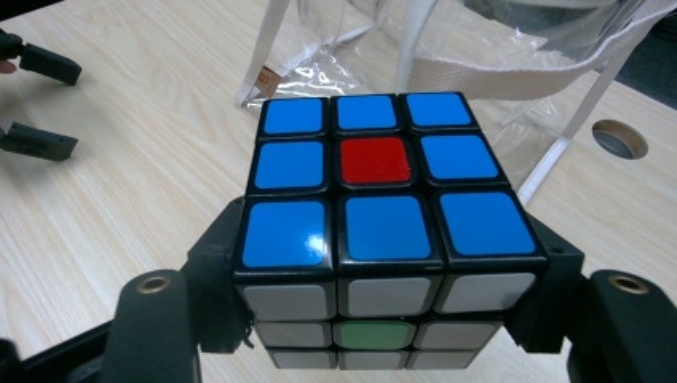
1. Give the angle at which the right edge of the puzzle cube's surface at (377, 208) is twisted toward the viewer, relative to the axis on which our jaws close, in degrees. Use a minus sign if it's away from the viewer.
2
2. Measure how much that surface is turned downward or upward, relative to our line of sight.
37 degrees upward
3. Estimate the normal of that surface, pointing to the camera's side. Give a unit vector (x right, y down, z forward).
[-0.03, -0.64, -0.77]
